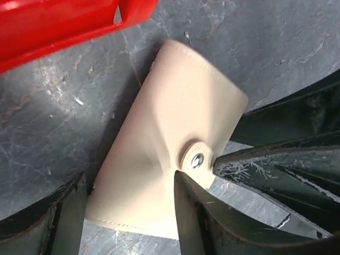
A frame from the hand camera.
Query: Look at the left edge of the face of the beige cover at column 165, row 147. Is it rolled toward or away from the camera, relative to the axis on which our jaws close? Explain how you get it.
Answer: Normal (right, down, forward): [0.54, 0.22, -0.81]
Line between the fingertips: [0.99, 0.00, 0.13]
Result: toward the camera
